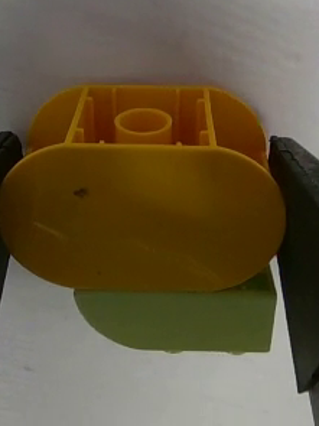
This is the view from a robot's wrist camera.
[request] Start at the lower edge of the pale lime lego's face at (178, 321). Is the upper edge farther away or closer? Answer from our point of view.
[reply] Closer.
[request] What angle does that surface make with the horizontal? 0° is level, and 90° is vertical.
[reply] 7 degrees.
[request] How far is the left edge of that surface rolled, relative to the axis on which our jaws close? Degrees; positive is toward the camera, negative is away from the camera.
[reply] 0
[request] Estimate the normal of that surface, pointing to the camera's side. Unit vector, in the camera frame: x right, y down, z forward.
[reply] [-0.02, 0.56, -0.83]
